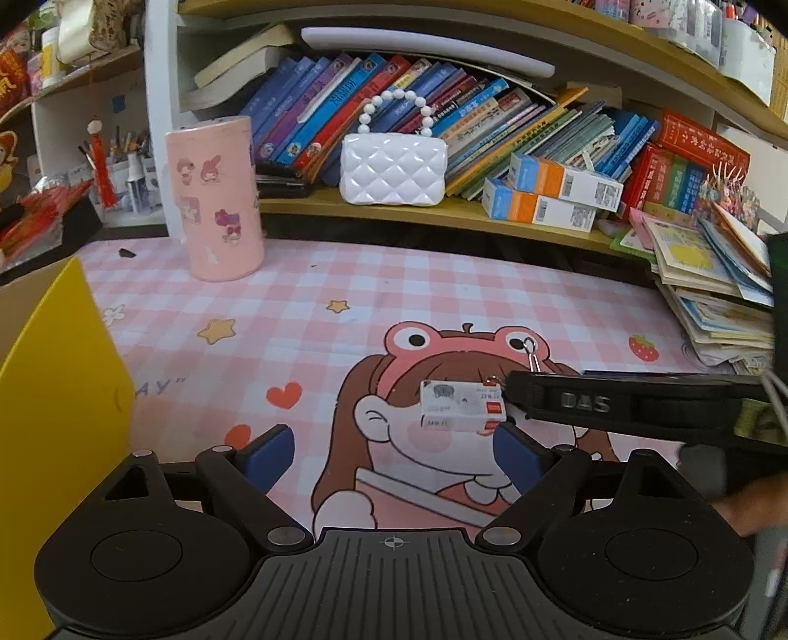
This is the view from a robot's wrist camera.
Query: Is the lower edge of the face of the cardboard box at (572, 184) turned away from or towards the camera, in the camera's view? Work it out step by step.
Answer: Normal (right, down, forward): (-0.07, 0.56, -0.82)
Result: away from the camera
